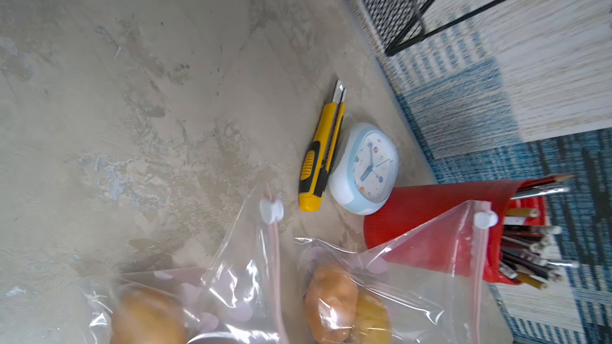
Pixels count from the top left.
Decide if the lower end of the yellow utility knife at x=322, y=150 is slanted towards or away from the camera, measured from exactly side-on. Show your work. Ends: lower x=304, y=210; upper x=341, y=80
Axis, upper to lower (right, down, forward): x=-0.25, y=0.89, z=-0.38
Result: towards
